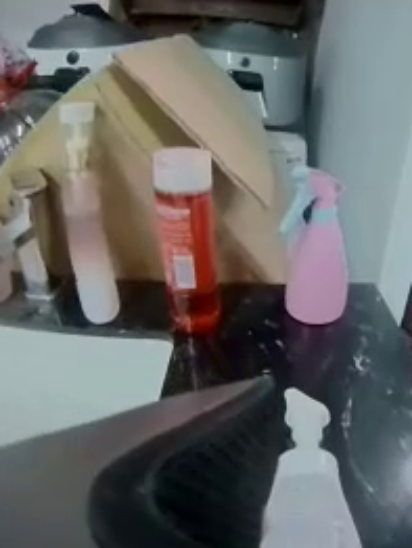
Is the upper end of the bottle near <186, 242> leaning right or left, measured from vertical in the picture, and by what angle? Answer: 7 degrees left
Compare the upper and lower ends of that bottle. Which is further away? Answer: The lower end
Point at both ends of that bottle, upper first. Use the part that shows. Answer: <179, 149> and <201, 333>
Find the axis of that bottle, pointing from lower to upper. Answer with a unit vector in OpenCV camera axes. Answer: x=-0.11, y=-0.85, z=-0.51
